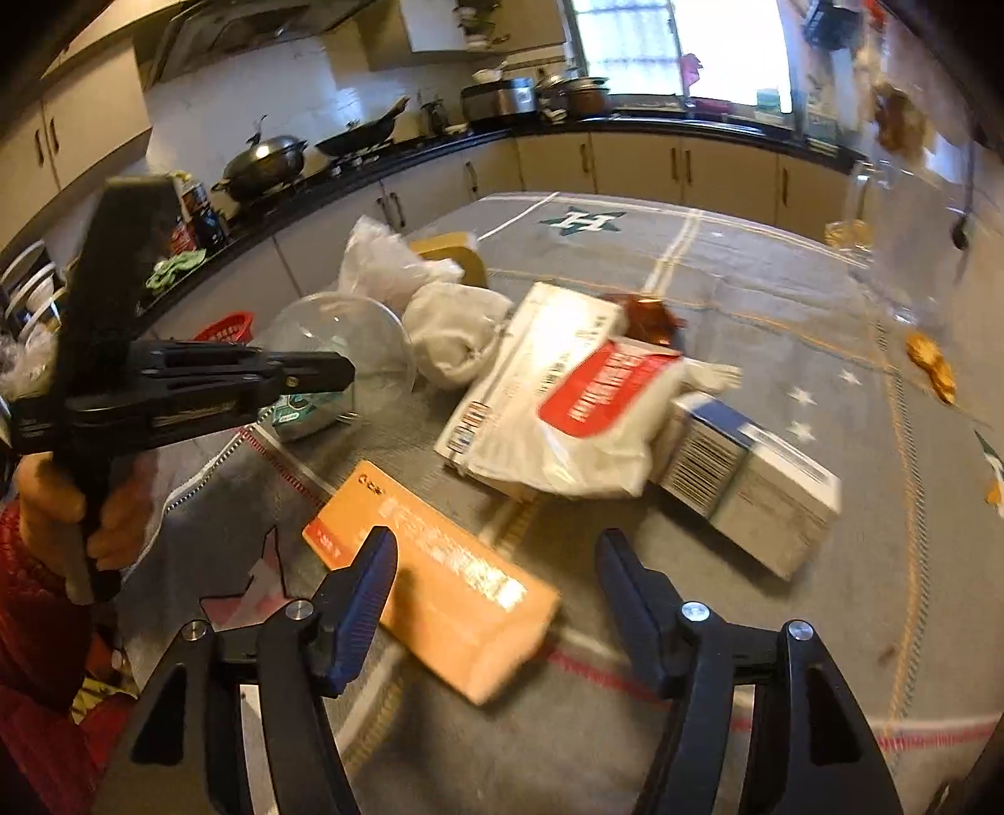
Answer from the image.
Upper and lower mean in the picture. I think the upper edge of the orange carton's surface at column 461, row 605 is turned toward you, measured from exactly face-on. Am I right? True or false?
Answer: false
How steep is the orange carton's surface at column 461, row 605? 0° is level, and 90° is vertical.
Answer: 6°
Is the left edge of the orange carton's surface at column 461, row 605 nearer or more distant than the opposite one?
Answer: more distant
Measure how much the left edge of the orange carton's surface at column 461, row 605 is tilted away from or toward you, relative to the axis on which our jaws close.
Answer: away by 13°
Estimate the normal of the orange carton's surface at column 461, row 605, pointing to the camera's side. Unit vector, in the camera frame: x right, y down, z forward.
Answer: (-0.20, -0.63, -0.75)
